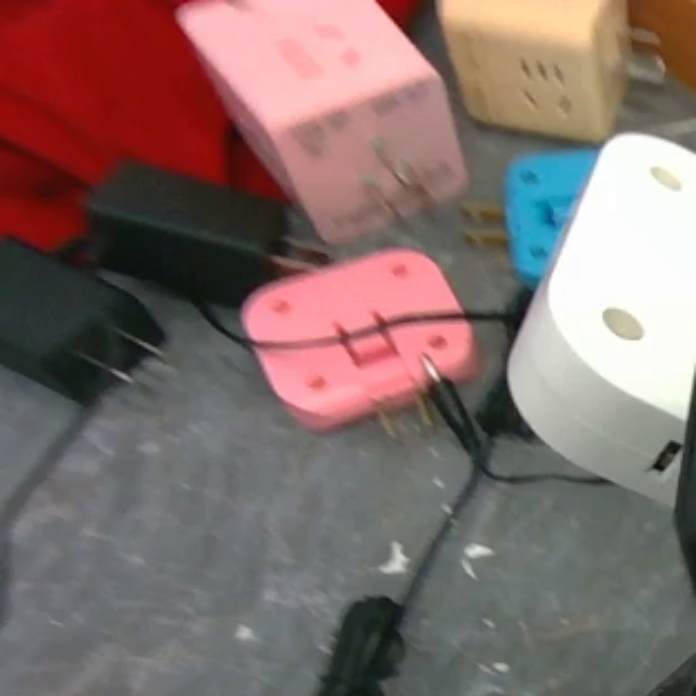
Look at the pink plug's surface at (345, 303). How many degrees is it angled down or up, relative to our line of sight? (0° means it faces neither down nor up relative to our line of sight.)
up by 39°
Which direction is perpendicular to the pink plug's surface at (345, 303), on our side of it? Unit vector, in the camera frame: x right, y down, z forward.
(-0.24, -0.59, -0.77)
